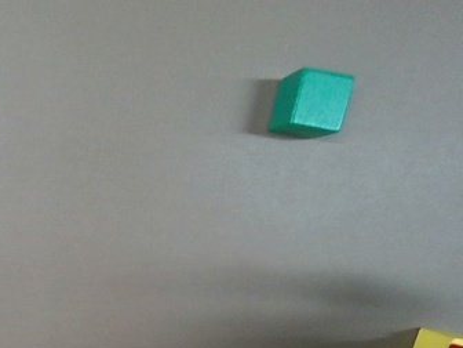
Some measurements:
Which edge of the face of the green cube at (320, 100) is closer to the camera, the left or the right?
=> left
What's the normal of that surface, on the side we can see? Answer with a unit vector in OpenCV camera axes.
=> (0.34, -0.05, -0.94)
